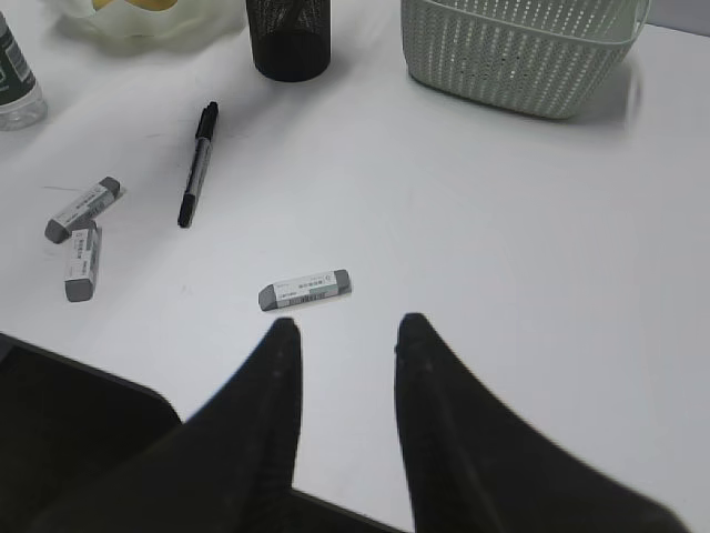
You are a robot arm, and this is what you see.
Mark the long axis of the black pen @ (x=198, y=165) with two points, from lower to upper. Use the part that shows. (x=184, y=227) and (x=213, y=101)
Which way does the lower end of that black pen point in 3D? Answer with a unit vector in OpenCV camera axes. x=-0.01, y=0.85, z=-0.53
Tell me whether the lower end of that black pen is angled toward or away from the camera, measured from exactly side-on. toward the camera
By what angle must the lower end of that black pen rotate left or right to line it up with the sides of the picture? turn it right by 13 degrees
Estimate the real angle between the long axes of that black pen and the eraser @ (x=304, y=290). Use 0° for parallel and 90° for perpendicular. 75 degrees
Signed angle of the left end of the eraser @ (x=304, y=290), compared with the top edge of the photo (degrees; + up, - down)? -11
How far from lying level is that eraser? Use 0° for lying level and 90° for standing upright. 1 degree
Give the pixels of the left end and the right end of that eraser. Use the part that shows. (x=258, y=299) and (x=350, y=281)
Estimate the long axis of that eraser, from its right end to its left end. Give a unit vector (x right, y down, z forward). x=-0.96, y=0.19, z=-0.19
